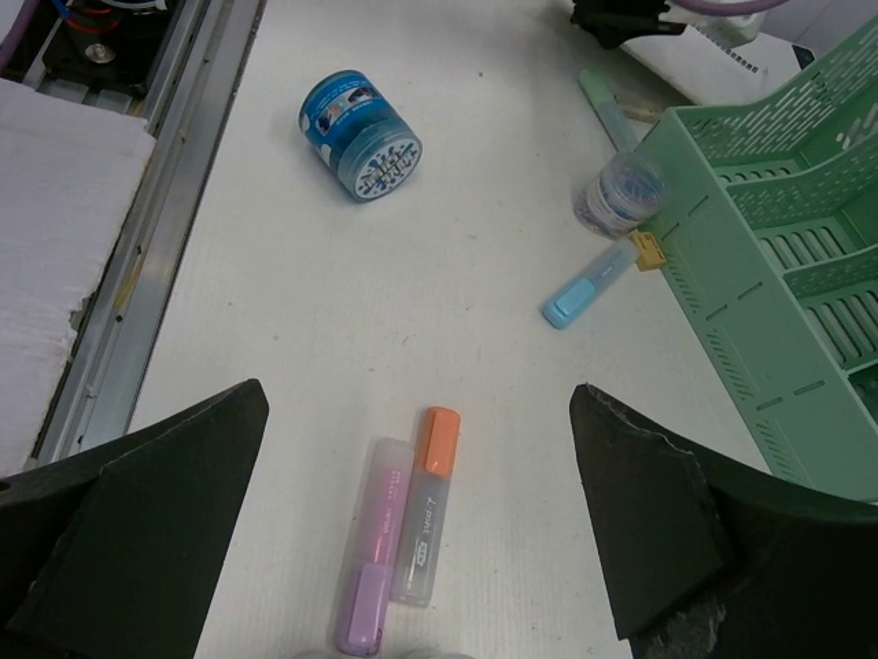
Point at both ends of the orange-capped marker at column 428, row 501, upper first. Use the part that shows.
column 445, row 407 and column 408, row 605
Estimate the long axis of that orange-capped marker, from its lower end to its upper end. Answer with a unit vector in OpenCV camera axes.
[0.18, -0.87, 0.45]
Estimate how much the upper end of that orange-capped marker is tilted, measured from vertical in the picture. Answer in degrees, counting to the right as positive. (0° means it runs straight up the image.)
11
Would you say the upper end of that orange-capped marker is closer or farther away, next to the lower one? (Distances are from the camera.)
farther away
